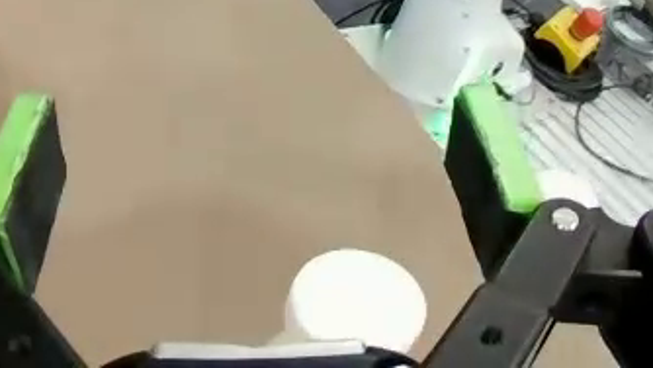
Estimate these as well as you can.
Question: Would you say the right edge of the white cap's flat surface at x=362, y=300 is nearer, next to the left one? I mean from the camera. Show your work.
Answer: Normal (right, down, forward): (0.21, -0.70, -0.68)
Result: no

